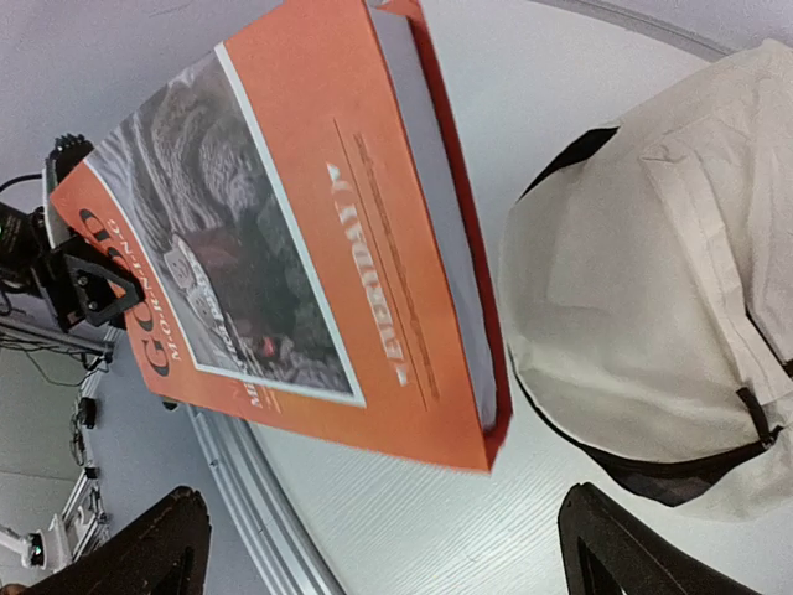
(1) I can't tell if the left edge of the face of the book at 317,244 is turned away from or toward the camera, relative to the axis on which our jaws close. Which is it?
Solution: Away from the camera.
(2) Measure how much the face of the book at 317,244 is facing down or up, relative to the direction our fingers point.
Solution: 8 degrees down.
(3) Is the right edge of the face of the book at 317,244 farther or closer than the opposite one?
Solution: Closer.
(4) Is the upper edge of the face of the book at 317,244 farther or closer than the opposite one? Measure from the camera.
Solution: Closer.
